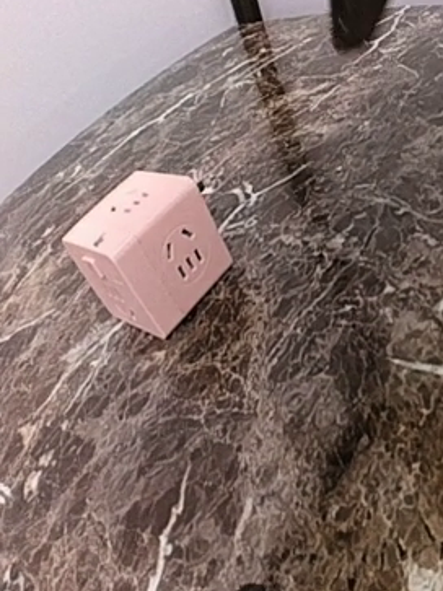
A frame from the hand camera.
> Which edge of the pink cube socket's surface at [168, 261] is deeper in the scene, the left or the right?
Right.
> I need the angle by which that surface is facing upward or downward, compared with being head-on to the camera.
12° down.
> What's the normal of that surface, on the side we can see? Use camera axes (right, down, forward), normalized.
[0.66, 0.21, -0.73]
